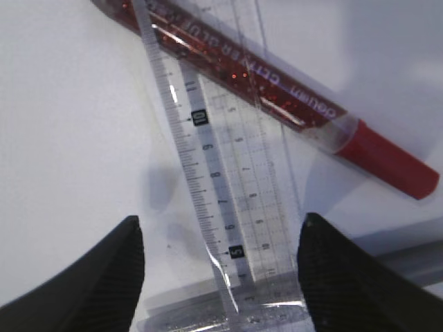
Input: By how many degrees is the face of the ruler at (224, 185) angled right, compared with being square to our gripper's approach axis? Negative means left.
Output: 0
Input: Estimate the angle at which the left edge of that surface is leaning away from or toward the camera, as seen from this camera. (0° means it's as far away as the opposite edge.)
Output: toward the camera by 2°
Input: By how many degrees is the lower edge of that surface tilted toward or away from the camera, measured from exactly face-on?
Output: away from the camera by 22°
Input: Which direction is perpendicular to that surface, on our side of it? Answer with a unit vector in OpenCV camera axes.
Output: [0.02, 0.32, -0.95]
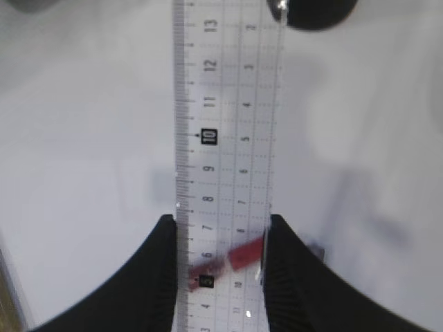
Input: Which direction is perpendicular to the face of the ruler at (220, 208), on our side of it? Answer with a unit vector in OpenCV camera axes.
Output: [-0.09, 0.26, -0.96]
